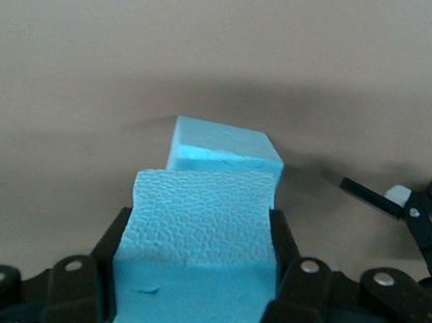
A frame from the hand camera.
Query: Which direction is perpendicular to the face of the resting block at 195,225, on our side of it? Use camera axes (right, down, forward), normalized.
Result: (0.07, -0.86, -0.51)
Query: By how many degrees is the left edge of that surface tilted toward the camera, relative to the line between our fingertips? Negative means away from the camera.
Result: 6
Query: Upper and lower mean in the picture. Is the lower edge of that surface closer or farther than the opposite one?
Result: Closer.
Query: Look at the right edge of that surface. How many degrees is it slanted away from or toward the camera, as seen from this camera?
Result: 4° away.
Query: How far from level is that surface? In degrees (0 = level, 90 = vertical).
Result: 81°.
